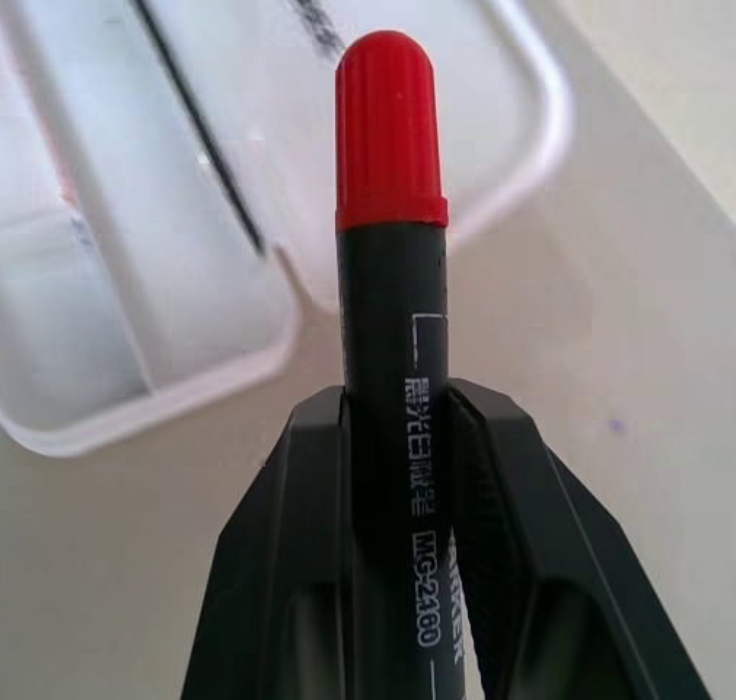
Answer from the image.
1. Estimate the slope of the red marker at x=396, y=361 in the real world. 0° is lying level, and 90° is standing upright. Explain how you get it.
Ends: lower x=408, y=699; upper x=384, y=32
Axis, upper to lower (right, down, forward): [0.03, 0.99, -0.10]
Up: [0.18, -0.30, -0.94]
Result: 12 degrees
